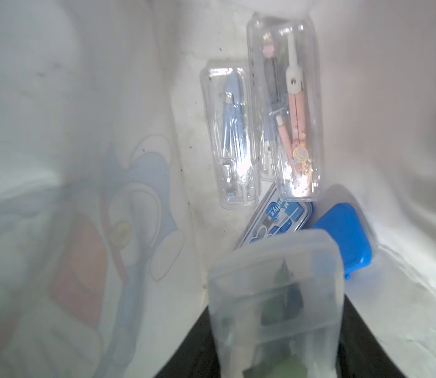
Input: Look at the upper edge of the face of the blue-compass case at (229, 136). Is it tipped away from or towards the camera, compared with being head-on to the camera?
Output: Towards
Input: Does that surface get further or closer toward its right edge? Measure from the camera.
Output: Closer
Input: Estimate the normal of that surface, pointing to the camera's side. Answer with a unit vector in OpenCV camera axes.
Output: (-0.30, 0.51, -0.81)
